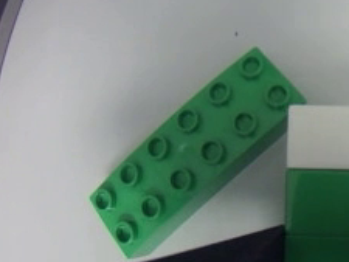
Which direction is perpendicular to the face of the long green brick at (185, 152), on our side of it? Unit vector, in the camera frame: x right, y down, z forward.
[-0.37, -0.24, -0.90]
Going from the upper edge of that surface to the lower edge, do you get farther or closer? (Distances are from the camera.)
closer
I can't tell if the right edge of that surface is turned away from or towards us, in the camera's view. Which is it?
towards
